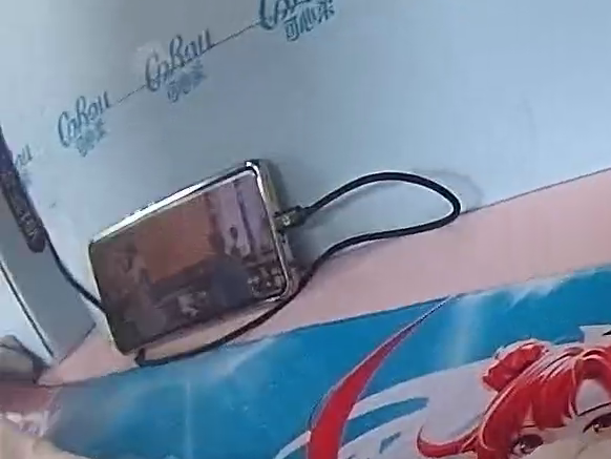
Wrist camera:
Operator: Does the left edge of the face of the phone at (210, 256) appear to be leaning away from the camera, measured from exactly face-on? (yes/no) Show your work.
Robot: Normal (right, down, forward): (-0.53, 0.16, -0.83)
Result: yes
